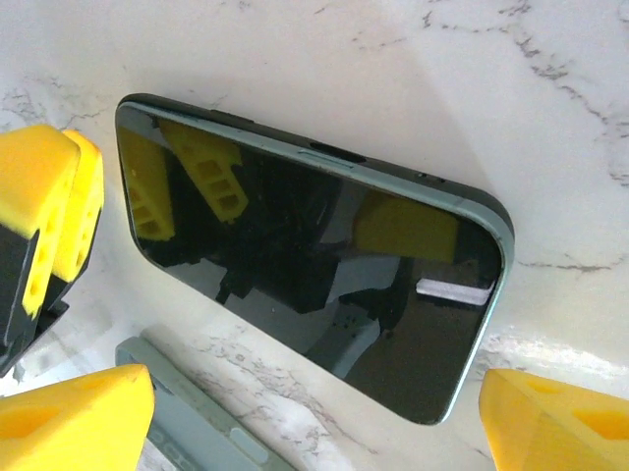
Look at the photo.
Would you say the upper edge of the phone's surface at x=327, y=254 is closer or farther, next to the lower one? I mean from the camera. closer
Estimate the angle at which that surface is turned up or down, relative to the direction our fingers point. 1° down
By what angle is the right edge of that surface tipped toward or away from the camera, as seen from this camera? 34° toward
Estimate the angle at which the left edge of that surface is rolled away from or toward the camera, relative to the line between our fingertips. 32° away
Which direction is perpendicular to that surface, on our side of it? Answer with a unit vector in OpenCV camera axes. (-0.54, 0.35, -0.77)
